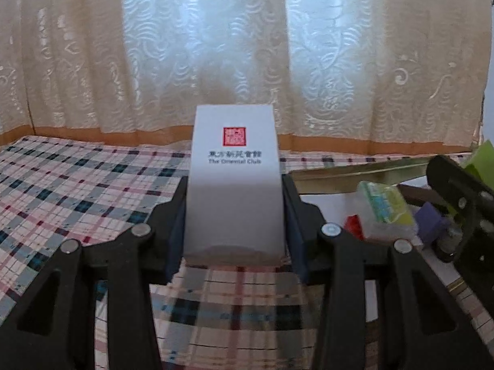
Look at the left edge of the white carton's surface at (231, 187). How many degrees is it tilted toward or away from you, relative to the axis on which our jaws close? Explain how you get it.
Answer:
Normal (right, down, forward): x=0.05, y=-0.37, z=-0.93
Line between the fingertips: x=1.00, y=0.00, z=0.06
Result: 0°
